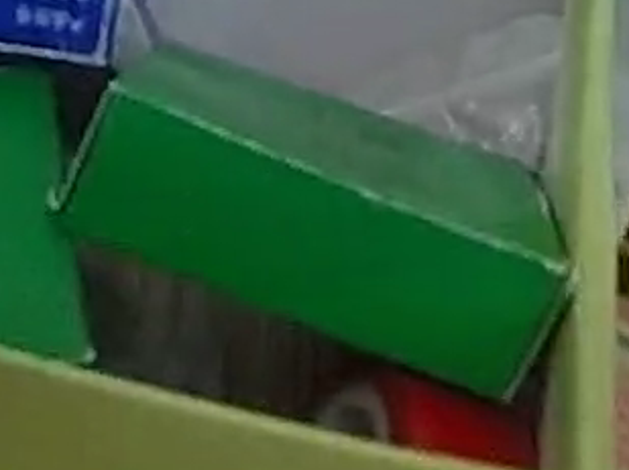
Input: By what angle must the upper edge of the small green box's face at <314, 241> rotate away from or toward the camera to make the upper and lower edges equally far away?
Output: turn it away from the camera by 18°
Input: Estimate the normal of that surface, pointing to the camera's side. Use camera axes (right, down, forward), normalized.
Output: (-0.09, 0.31, -0.95)
